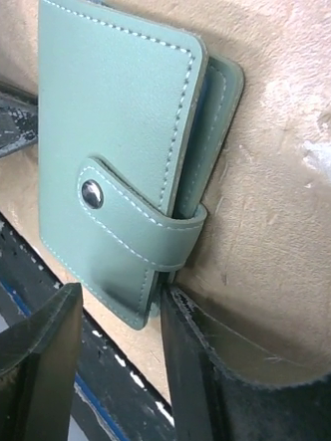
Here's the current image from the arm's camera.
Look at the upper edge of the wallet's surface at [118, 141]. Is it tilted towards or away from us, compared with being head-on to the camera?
Towards
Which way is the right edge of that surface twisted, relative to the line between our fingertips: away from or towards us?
Towards
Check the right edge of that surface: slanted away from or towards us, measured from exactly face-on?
Towards
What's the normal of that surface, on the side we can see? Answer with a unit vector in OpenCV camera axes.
[-0.68, 0.30, -0.67]
